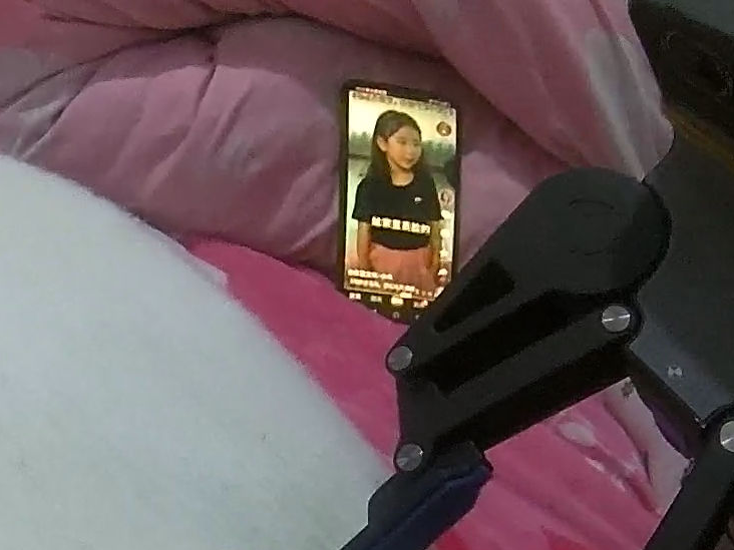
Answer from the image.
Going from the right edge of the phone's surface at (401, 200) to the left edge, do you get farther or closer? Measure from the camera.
Closer.

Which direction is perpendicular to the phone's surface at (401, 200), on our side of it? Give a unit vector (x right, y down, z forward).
x=0.21, y=-0.04, z=-0.98

